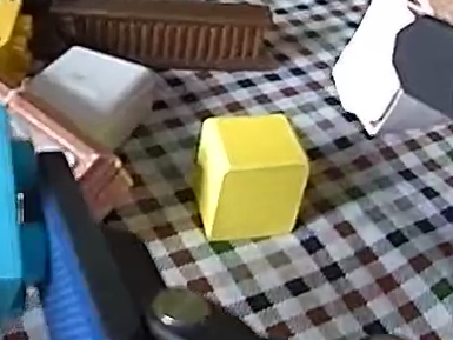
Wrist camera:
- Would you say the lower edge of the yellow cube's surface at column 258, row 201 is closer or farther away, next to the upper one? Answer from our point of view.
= farther away
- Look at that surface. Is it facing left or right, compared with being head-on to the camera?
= right
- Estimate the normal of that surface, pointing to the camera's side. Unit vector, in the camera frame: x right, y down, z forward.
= x=0.20, y=0.63, z=-0.75
